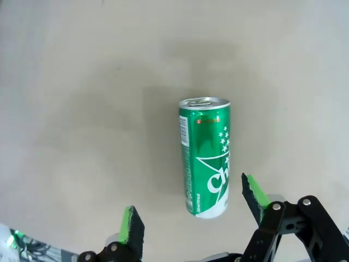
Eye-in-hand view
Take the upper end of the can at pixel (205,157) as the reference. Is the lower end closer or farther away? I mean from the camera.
Farther away.

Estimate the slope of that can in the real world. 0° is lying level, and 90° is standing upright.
3 deg.

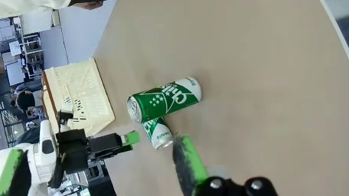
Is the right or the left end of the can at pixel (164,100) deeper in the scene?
The right end.

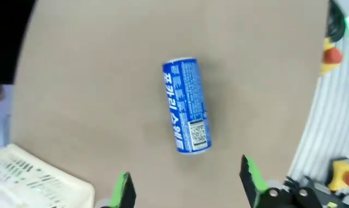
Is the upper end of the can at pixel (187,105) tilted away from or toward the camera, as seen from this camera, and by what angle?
4 deg toward the camera.

